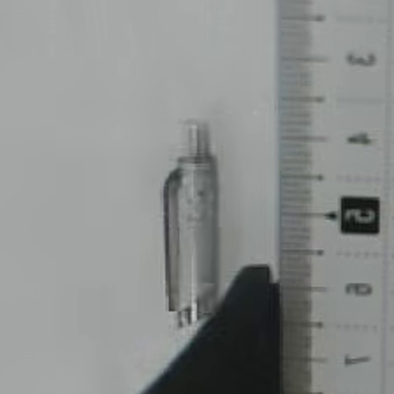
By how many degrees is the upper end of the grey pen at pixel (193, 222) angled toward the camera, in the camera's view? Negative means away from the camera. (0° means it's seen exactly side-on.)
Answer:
7
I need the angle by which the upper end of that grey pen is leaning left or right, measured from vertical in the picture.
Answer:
0 degrees
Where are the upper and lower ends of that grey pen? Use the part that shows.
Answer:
(193, 122) and (192, 325)
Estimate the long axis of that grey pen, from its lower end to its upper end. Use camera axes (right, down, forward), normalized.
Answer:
x=-0.01, y=-1.00, z=-0.09
